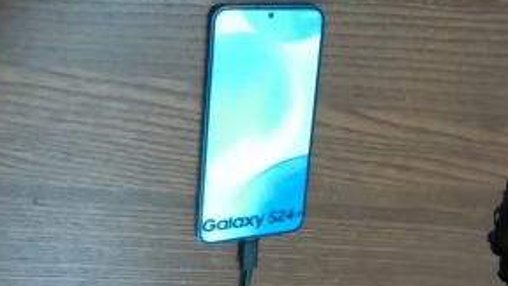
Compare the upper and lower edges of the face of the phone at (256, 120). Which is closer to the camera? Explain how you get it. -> Normal (right, down, forward): x=0.35, y=0.42, z=-0.84
Result: upper
